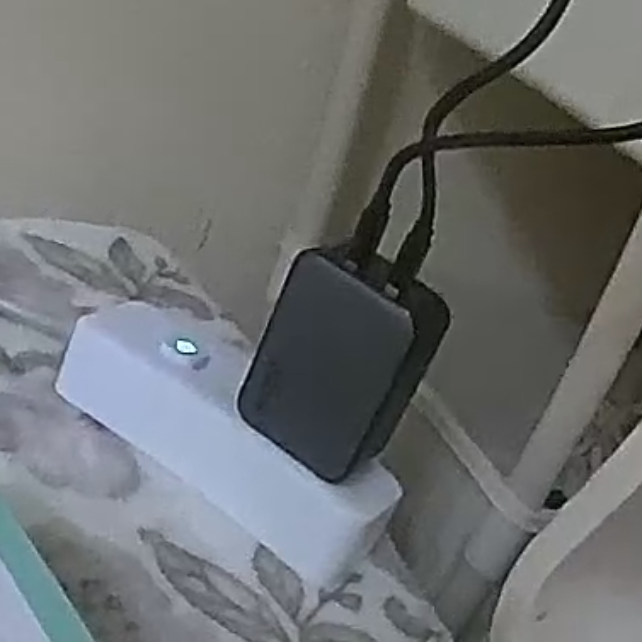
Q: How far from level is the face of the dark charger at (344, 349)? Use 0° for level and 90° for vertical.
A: 88°
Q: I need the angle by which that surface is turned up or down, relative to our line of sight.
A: 15° down
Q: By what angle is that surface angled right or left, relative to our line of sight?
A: 20° left
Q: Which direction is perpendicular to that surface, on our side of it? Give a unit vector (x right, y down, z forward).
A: [-0.35, 0.22, -0.91]
